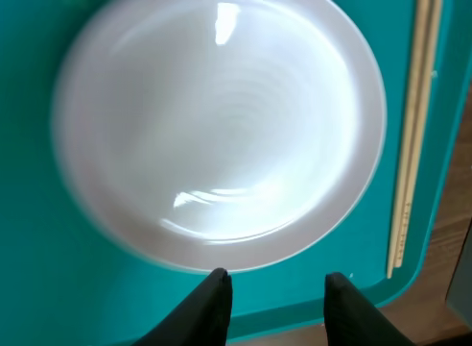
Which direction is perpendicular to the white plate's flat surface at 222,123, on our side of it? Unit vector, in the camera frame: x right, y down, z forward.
[0.11, 0.45, -0.89]
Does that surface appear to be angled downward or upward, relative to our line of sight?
downward
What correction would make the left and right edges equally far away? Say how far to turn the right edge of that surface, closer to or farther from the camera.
turn it closer to the camera by 4 degrees
